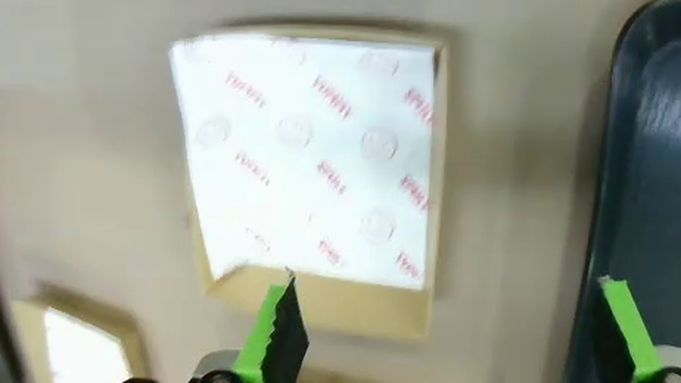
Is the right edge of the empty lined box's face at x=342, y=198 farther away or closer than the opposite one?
Closer.
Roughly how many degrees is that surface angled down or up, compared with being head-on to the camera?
20 deg down.
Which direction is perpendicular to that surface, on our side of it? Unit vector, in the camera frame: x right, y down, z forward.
x=-0.32, y=0.31, z=-0.89
